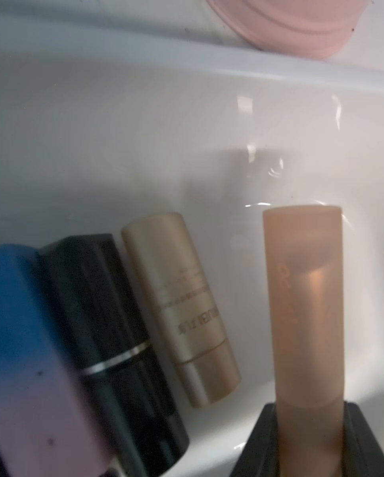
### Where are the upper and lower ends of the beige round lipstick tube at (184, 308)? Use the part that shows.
(147, 216) and (221, 399)

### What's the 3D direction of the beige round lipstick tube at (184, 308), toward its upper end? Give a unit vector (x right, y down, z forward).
[-0.35, -0.93, 0.12]

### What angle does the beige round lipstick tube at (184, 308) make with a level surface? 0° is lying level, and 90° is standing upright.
1°

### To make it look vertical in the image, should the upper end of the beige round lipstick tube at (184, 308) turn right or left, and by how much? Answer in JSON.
{"turn": "right", "degrees": 22}

